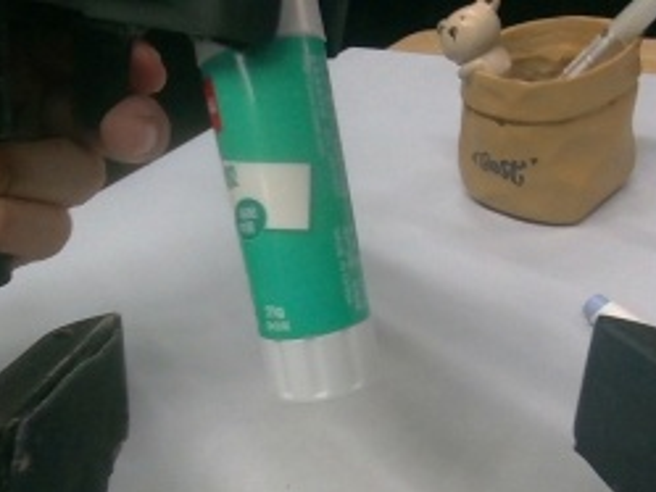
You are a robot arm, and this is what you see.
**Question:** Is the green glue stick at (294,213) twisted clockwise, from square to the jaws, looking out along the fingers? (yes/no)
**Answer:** no

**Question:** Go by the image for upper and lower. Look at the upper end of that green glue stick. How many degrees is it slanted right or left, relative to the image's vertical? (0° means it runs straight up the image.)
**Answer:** left by 12°

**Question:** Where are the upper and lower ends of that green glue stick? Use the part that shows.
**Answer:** (250,8) and (333,397)

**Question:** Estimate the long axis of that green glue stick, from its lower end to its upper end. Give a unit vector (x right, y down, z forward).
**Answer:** x=-0.21, y=-0.98, z=-0.01

